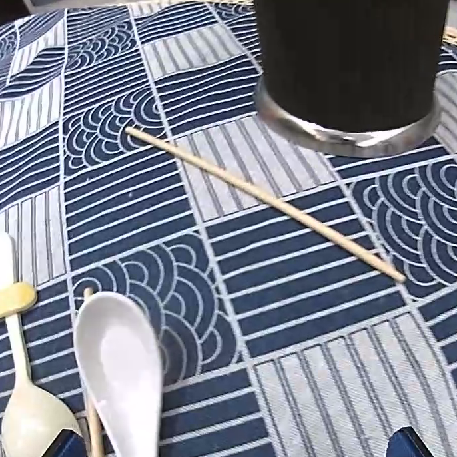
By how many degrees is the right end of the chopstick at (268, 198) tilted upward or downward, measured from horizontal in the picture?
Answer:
downward by 29°
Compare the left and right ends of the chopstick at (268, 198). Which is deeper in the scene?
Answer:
the left end
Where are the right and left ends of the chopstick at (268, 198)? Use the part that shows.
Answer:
(404, 281) and (125, 127)
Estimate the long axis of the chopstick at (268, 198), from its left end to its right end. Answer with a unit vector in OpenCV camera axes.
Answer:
x=0.74, y=0.46, z=-0.50
